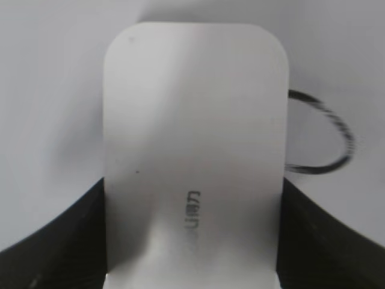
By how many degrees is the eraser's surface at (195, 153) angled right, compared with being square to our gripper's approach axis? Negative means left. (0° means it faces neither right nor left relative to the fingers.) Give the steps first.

Normal (right, down, forward): [0.02, 0.20, -0.98]
Fingers: [-0.02, -0.45, 0.89]
Result: 0

